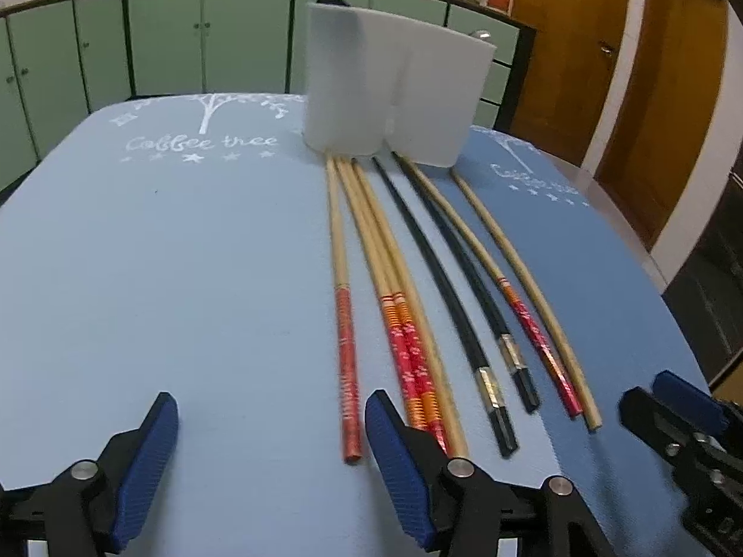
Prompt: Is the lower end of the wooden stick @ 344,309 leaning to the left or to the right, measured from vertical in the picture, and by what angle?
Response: right by 4°

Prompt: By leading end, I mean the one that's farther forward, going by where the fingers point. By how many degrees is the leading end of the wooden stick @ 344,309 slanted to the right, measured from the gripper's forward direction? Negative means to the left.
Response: 5

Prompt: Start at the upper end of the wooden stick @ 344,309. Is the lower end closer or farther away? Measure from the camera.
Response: closer

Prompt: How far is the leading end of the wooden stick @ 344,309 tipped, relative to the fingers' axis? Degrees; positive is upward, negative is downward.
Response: 33

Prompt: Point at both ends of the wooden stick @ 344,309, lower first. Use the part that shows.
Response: 351,463 and 328,156

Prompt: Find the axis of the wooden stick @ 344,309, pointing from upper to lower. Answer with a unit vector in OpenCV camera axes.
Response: (0.12, 0.70, -0.71)

